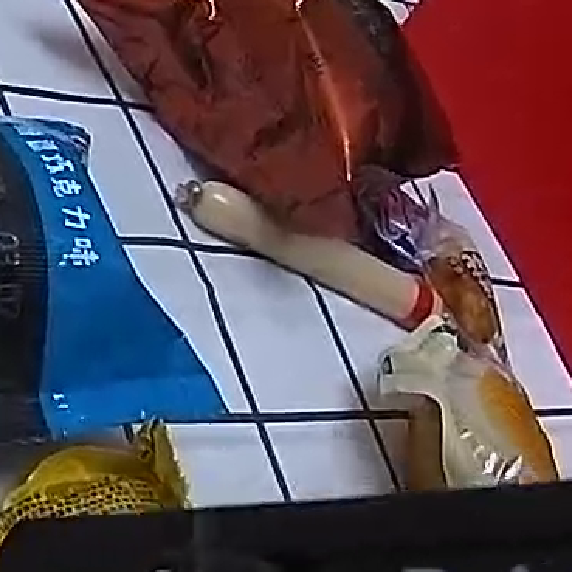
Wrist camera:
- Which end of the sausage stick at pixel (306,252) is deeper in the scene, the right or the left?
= The right end.
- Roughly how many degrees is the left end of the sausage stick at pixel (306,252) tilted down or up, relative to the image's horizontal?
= Up by 26°.
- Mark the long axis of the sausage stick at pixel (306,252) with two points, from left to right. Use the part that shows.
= (177,193) and (432,315)
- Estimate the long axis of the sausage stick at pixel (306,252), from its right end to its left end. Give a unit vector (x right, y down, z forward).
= x=-0.82, y=-0.35, z=-0.46
